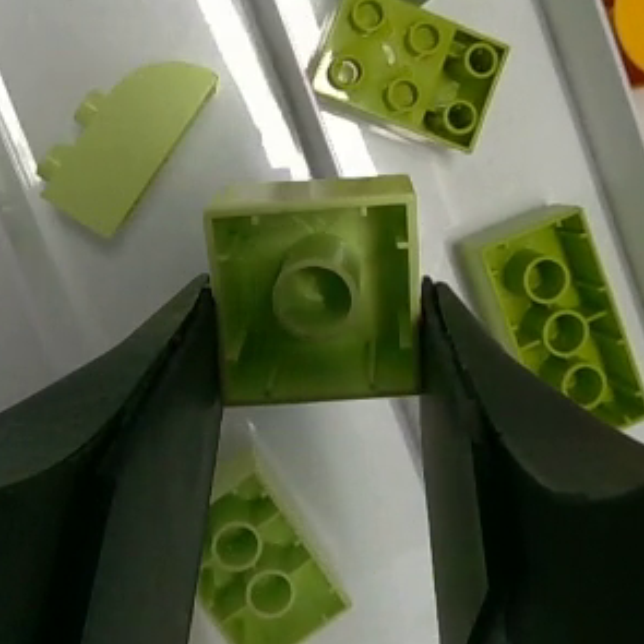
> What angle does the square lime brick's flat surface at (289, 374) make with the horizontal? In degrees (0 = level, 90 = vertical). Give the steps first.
Normal (right, down, forward): (0.02, 0.21, -0.98)
Up: (0.13, 0.17, -0.98)
Result: 6 degrees
